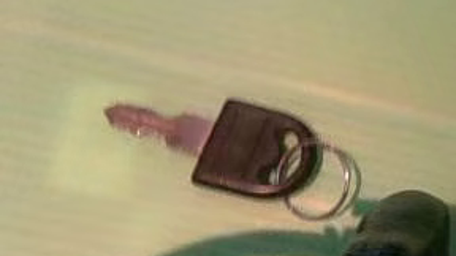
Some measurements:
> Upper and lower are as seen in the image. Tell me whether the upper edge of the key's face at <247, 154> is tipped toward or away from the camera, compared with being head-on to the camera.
Away.
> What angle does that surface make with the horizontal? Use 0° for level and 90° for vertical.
3°.
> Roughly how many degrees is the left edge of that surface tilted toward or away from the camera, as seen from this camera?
Away by 9°.
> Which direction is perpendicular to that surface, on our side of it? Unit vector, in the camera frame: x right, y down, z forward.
[-0.17, -0.41, -0.90]
